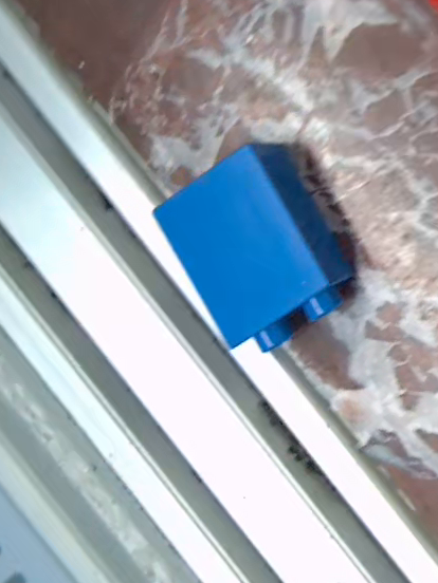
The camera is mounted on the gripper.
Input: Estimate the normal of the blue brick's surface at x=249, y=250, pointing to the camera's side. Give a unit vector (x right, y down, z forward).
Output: (-0.52, 0.16, -0.84)
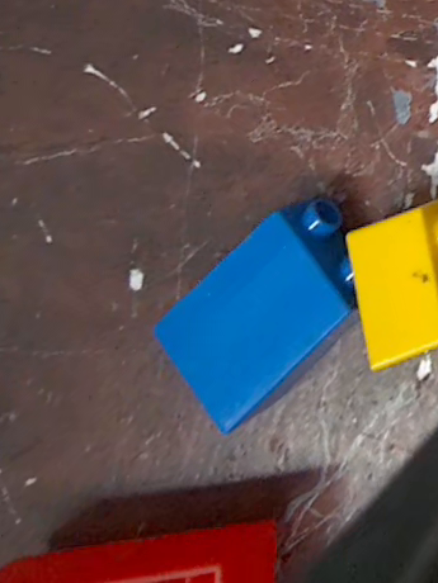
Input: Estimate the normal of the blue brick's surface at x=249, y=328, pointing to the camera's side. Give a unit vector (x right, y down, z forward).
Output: (-0.57, 0.17, -0.80)
